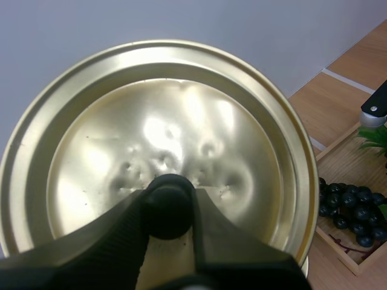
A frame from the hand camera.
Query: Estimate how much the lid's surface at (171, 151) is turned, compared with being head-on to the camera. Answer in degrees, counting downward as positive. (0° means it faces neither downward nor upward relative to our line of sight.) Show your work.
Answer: Normal (right, down, forward): x=0.04, y=-0.09, z=-1.00
Result: -4
